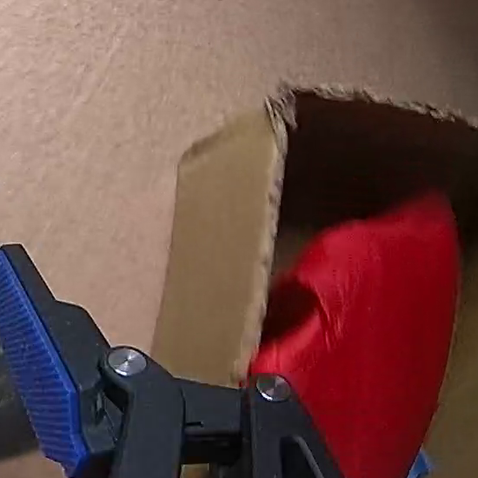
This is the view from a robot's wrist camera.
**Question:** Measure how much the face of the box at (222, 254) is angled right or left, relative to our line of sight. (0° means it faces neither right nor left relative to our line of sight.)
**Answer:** left by 57 degrees

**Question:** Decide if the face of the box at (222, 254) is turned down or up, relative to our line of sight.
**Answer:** up

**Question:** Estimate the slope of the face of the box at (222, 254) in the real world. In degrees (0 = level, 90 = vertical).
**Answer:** 85 degrees

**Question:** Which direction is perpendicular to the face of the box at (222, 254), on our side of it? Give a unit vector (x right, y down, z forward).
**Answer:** (-0.81, -0.15, -0.56)

